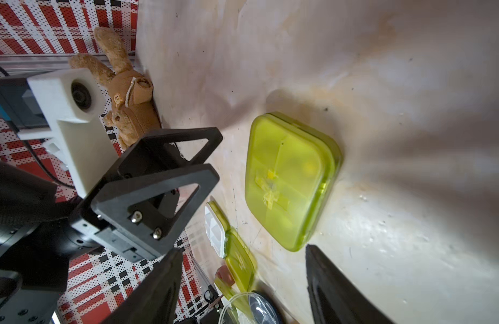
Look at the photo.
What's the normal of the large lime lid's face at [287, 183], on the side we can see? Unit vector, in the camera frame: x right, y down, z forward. [-0.77, 0.29, -0.58]
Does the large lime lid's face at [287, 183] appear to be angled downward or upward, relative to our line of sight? Down.
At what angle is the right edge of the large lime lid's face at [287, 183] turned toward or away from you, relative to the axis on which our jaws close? Toward by 52°.
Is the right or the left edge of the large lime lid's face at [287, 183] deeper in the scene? Left.
